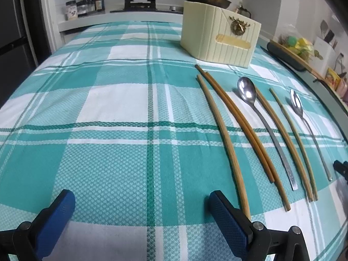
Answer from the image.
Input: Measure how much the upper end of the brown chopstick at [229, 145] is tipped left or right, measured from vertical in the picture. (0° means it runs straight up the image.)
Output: 19 degrees left
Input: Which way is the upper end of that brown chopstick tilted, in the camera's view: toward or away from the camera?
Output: away
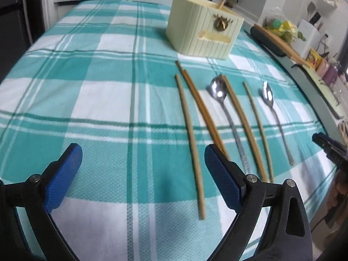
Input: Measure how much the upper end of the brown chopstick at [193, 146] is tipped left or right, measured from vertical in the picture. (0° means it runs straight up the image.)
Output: 10 degrees left
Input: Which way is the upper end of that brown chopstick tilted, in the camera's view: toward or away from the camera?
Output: away
